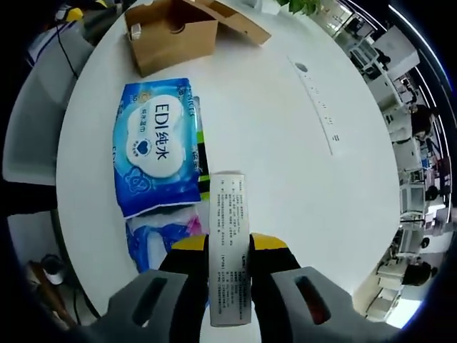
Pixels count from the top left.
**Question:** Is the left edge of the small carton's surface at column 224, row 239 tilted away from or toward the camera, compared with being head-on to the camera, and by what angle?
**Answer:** toward by 2 degrees

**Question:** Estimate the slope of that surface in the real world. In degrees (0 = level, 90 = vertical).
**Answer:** 18 degrees

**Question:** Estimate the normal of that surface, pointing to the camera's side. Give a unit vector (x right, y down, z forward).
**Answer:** x=0.05, y=-0.44, z=-0.89

